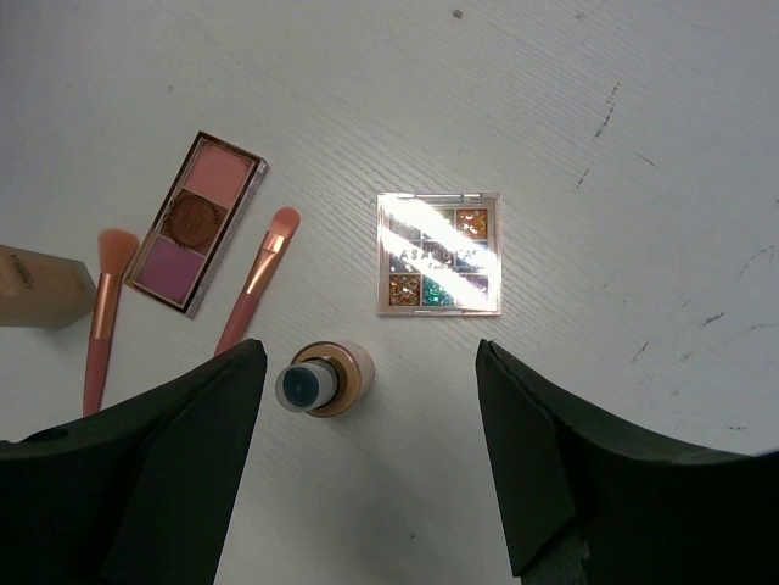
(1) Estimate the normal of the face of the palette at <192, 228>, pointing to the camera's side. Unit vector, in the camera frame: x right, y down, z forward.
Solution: [-0.11, -0.10, -0.99]
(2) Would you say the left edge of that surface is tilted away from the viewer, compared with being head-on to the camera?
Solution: yes
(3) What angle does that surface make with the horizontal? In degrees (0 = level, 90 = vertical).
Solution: 2 degrees
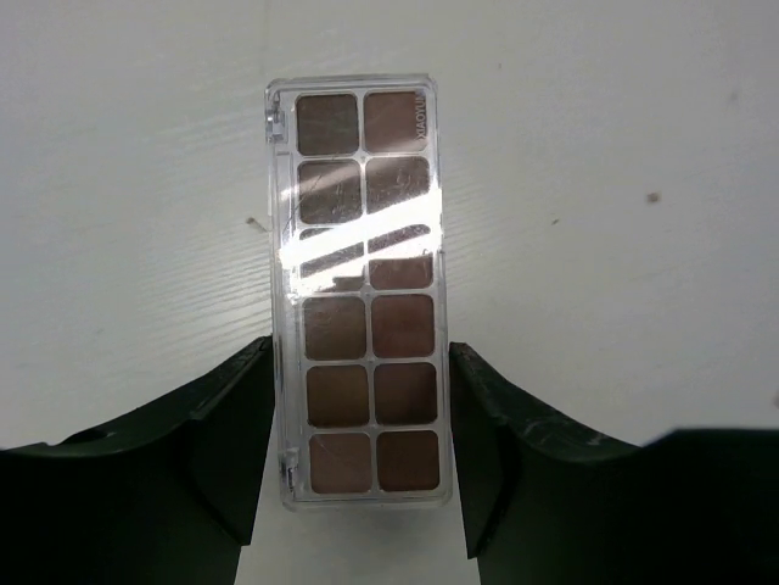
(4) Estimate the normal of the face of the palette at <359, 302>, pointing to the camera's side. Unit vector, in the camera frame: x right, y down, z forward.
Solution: [0.00, 0.01, -1.00]
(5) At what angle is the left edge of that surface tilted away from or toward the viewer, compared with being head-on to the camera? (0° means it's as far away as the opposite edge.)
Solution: 4 degrees away
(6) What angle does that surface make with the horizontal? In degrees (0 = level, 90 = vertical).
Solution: 7 degrees
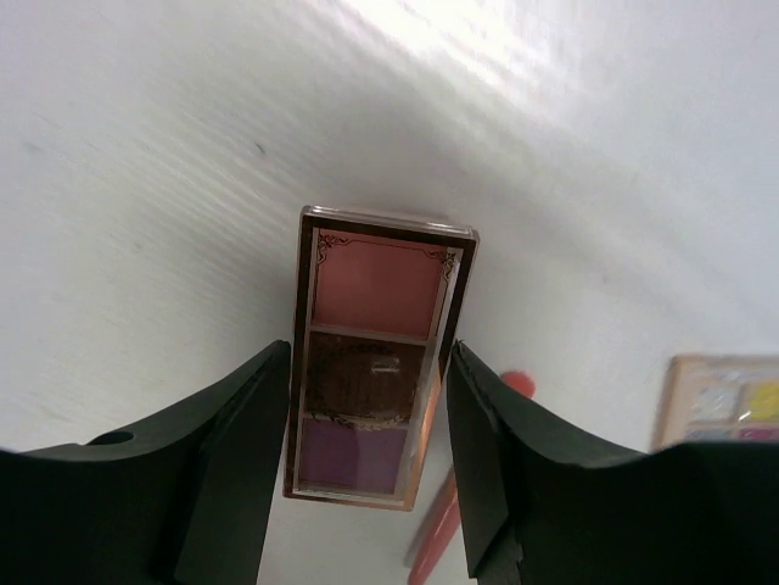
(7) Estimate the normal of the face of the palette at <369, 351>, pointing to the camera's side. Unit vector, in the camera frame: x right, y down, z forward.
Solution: [0.02, 0.40, -0.92]
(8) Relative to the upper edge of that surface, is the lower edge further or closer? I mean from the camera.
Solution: further
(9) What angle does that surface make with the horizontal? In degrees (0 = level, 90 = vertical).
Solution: 3 degrees
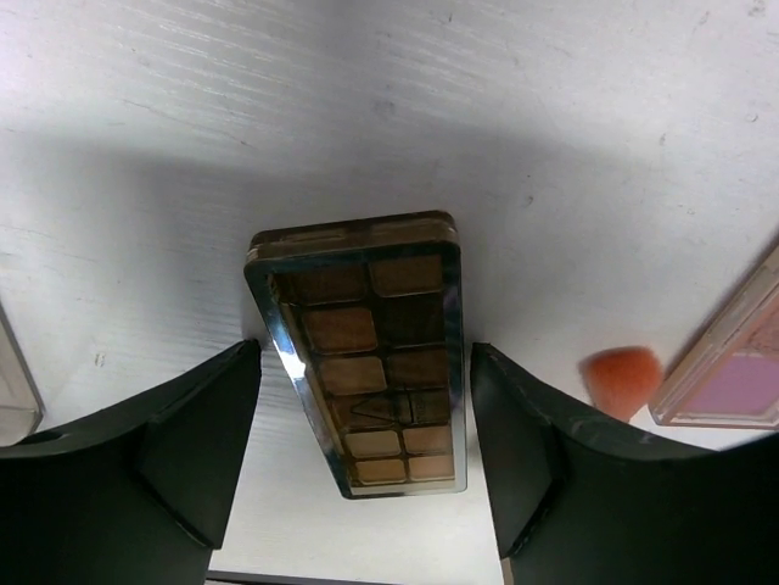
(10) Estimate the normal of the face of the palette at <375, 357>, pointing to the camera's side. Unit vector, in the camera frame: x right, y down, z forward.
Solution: [0.01, 0.65, -0.76]
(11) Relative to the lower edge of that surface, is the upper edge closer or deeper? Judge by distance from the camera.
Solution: closer
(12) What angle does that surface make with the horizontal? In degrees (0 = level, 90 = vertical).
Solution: 3 degrees
